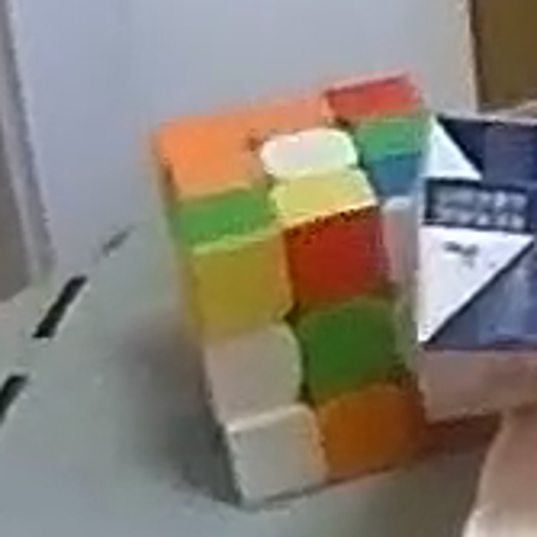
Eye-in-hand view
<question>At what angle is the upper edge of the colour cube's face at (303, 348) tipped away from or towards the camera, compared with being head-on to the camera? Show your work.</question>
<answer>Normal (right, down, forward): (0.16, 0.41, -0.89)
Result: Towards the camera by 27 degrees.</answer>
